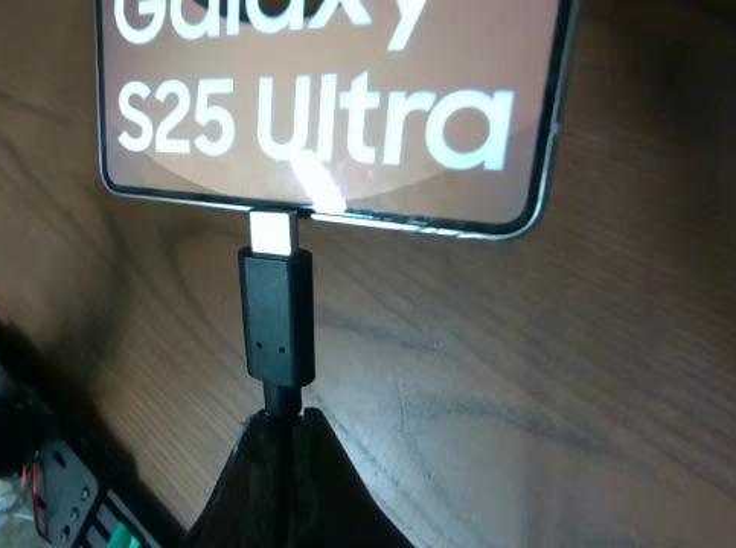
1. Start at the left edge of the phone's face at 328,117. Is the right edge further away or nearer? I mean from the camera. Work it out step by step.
Normal (right, down, forward): (-0.32, 0.21, -0.92)
Result: nearer
